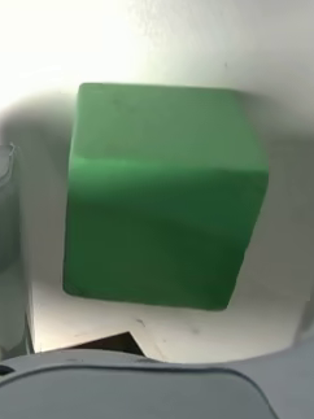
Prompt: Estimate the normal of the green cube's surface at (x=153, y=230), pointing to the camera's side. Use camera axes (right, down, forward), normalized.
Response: x=0.06, y=0.50, z=-0.87

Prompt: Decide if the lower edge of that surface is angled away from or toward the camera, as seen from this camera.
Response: Away from the camera.

